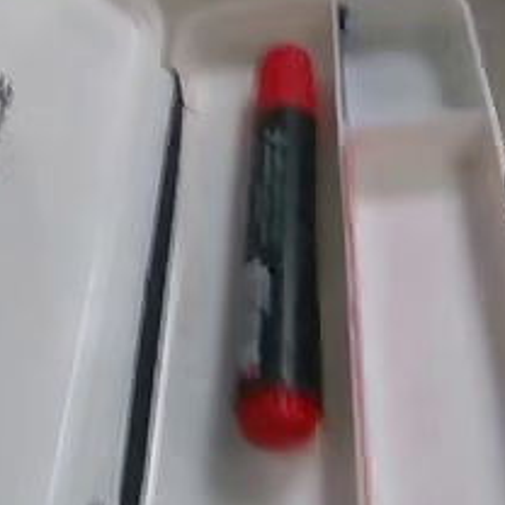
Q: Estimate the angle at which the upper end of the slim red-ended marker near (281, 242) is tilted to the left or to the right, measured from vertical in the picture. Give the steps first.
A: Ends: upper (283, 44); lower (279, 450)
Result: 1° right
